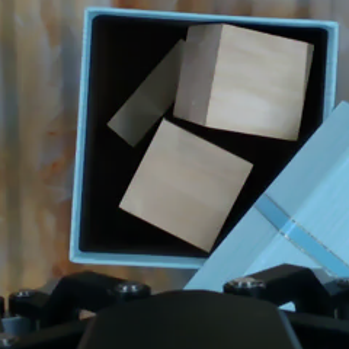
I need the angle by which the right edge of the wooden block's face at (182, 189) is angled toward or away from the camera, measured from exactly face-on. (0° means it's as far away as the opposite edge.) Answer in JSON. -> {"direction": "away", "degrees": 1}
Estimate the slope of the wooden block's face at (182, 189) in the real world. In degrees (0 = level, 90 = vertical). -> 2°
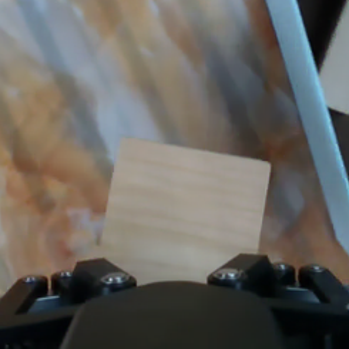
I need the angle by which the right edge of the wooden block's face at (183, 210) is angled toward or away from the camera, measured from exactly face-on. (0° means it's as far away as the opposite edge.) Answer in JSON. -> {"direction": "toward", "degrees": 7}
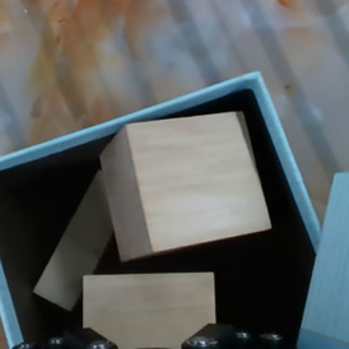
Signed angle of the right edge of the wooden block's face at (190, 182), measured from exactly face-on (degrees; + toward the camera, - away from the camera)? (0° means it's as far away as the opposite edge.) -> -18
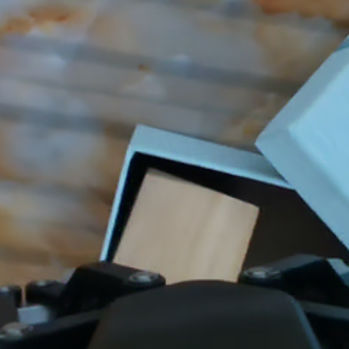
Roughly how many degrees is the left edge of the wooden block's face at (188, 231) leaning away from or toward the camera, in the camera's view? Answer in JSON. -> {"direction": "toward", "degrees": 7}
